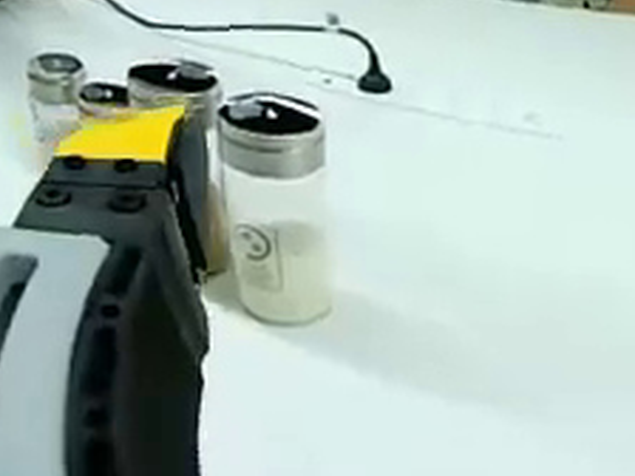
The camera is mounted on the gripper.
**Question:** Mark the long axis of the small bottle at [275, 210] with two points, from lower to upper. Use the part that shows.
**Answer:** [294, 324] and [265, 94]

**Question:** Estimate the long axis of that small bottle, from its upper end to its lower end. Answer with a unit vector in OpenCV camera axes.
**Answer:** [0.04, 0.83, 0.56]

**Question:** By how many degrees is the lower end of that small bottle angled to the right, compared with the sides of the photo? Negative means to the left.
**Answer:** 7

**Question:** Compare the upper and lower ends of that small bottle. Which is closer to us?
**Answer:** The upper end.

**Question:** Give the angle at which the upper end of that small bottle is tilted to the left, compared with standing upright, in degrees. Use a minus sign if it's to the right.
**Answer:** 1

